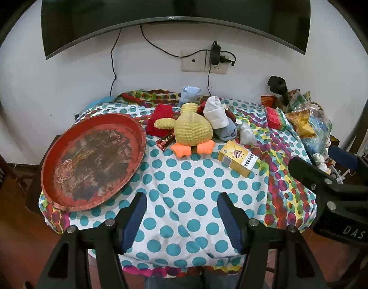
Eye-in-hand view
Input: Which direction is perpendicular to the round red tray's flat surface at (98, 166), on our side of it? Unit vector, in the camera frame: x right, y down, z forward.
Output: [0.04, -0.71, -0.71]
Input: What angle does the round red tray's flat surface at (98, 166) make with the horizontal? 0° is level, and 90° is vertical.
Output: 1 deg.
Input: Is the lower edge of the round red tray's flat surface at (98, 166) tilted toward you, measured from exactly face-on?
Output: Yes.
